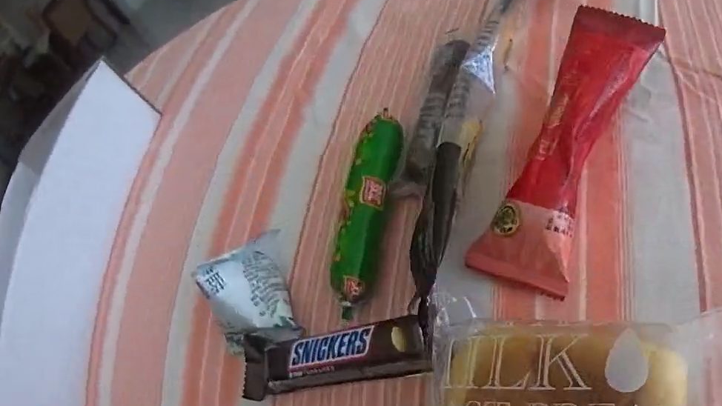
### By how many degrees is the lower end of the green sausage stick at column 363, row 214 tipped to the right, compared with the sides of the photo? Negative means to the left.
-11

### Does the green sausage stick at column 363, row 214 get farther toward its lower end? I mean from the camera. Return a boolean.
false

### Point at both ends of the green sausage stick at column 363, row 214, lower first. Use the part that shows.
column 346, row 320 and column 388, row 110

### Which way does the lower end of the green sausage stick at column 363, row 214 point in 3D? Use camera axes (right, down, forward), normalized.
x=-0.18, y=0.91, z=-0.38

